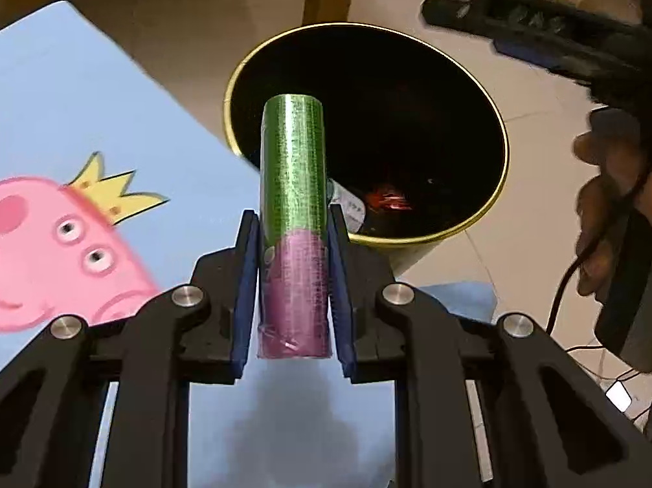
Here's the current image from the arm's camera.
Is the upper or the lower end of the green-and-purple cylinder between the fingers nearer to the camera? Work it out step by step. Ends: lower <293, 359>; upper <294, 94>
Axis, upper to lower (right, down, forward): (0.03, 0.97, -0.23)
Result: lower
